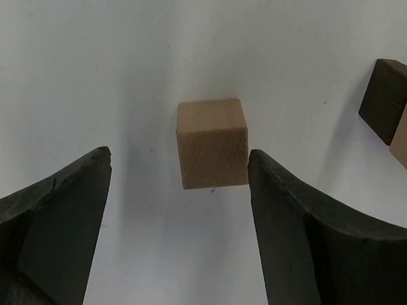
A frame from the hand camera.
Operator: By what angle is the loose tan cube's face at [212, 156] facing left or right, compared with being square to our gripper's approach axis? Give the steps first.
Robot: Normal (right, down, forward): (-0.02, 0.56, -0.83)
Fingers: (-0.01, -0.83, 0.55)
Result: Left by 2°.
